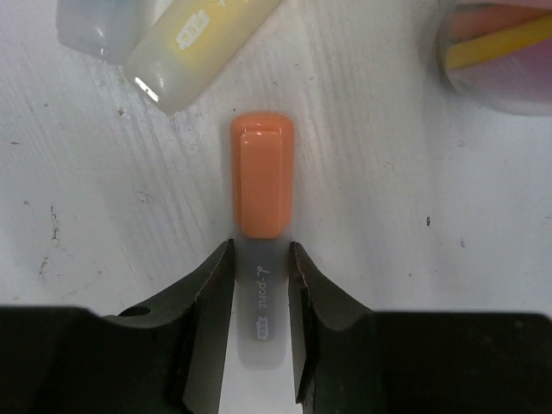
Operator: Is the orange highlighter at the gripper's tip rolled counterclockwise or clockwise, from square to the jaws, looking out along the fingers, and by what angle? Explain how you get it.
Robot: Ends: upper (262, 113); lower (262, 368)
Axis, lower to upper (right, down, forward): x=0.02, y=-0.91, z=-0.40
Fingers: x=0.01, y=-0.77, z=0.64
Result: clockwise by 1°
